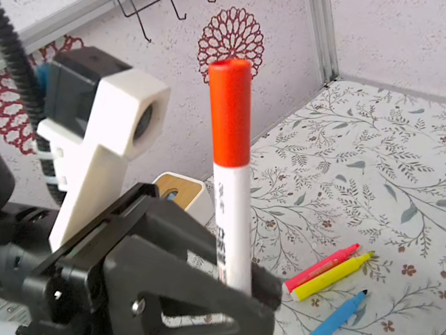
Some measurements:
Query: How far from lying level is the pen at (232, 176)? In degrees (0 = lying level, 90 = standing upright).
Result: 68°
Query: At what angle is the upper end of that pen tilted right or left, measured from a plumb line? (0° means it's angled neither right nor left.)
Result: 20° right
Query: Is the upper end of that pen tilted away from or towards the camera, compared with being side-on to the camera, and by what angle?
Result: 27° towards
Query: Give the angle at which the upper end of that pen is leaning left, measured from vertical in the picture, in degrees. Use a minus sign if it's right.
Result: 0
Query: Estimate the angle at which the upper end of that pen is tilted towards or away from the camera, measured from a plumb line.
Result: 11° away
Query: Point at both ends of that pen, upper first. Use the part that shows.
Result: (231, 59) and (233, 294)
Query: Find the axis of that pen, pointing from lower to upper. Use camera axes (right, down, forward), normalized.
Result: (-0.02, -0.92, -0.40)
